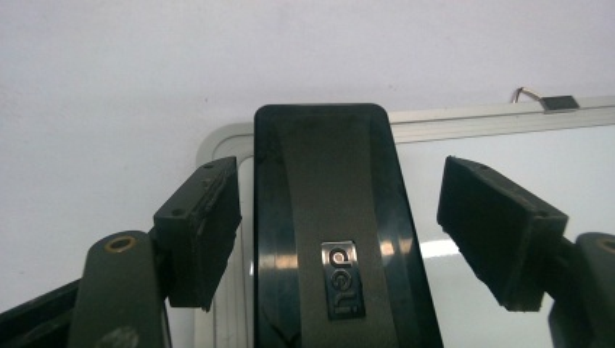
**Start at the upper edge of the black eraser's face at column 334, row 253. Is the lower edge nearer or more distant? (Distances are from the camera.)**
nearer

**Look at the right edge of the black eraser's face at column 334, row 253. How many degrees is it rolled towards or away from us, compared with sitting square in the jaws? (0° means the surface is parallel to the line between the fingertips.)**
away by 3°

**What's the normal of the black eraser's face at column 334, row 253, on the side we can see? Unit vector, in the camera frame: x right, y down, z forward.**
x=0.06, y=-0.45, z=-0.89

